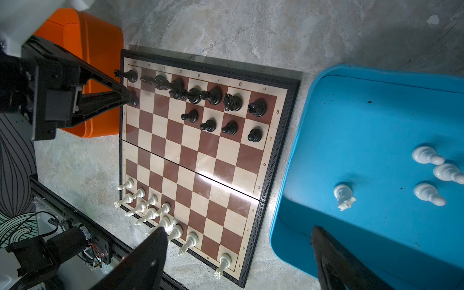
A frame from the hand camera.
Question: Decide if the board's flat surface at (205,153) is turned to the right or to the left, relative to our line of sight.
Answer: left

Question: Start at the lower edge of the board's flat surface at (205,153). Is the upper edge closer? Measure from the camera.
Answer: yes

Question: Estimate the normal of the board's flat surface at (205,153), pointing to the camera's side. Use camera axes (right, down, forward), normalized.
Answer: [-0.41, 0.18, -0.89]

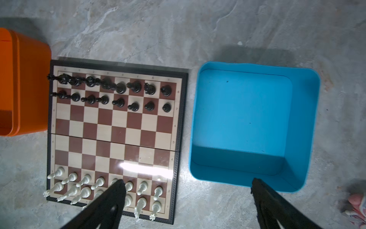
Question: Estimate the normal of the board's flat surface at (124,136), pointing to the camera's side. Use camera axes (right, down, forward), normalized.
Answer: [-0.12, 0.06, -0.99]

